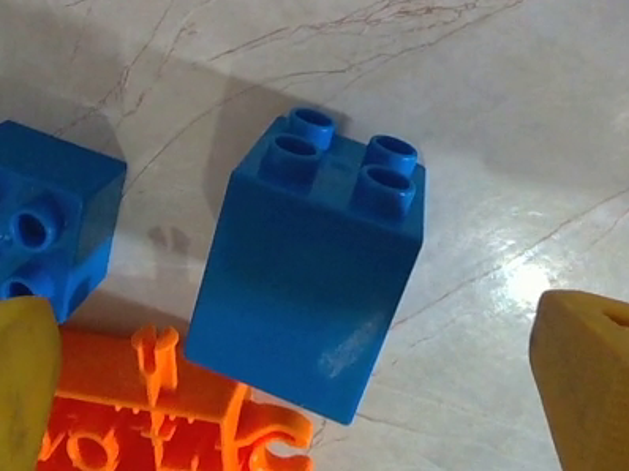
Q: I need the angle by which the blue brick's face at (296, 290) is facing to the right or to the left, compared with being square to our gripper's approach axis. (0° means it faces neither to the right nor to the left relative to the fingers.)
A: Left by 14 deg
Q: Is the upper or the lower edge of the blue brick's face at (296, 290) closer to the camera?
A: Upper
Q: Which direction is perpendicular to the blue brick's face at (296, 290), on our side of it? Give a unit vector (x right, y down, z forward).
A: [-0.19, 0.44, -0.87]
